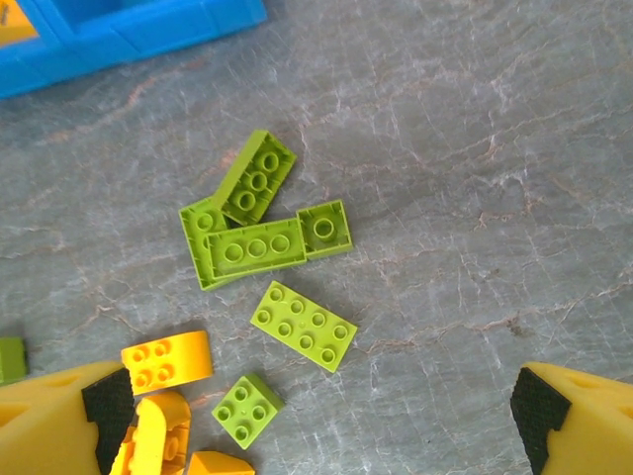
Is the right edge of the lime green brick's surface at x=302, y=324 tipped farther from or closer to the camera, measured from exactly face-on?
closer to the camera
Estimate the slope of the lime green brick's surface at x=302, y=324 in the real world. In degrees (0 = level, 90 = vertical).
1 degree
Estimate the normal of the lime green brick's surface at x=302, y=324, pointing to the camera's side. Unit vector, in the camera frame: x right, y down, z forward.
[-0.17, -0.23, -0.96]
